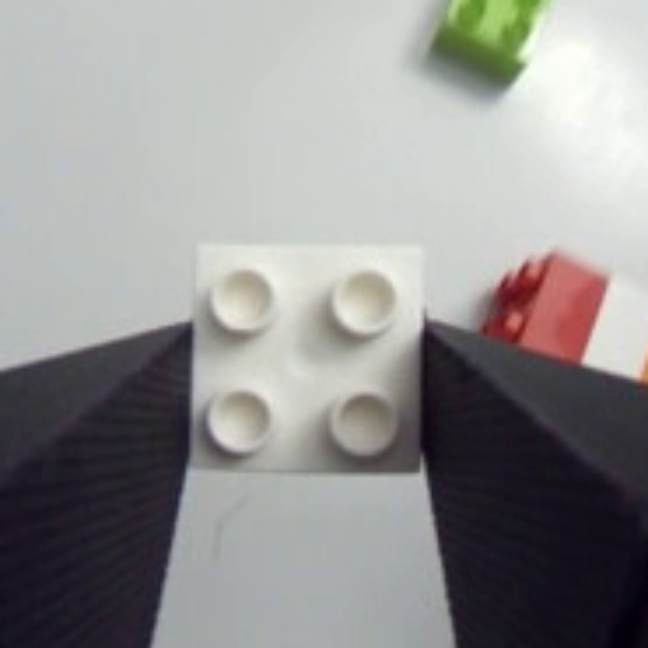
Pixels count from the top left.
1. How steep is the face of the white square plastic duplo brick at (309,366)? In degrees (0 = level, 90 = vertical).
13°
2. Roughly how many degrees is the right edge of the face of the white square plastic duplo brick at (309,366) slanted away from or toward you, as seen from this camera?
0°
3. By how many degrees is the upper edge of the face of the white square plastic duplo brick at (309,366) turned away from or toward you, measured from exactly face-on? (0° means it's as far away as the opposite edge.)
6° toward
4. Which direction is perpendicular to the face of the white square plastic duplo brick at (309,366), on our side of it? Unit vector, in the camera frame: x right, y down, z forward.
[0.01, 0.04, -1.00]
